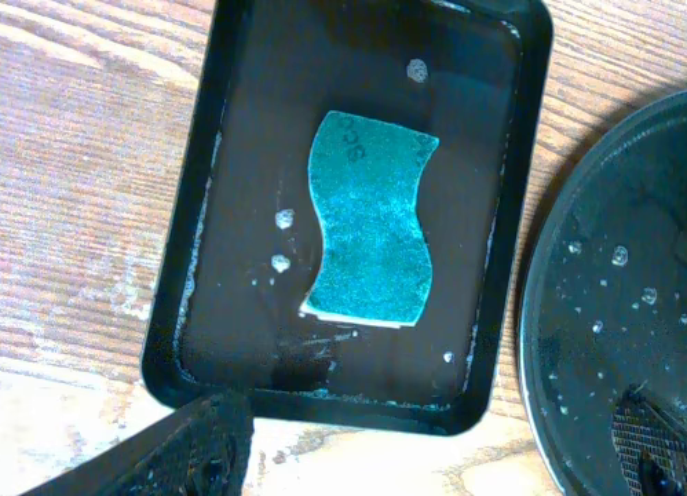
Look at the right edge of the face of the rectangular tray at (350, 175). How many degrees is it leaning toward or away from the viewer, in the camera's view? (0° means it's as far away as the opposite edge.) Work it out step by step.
Normal (right, down, forward): (0.04, -0.01, -1.00)
Result: away from the viewer by 3°
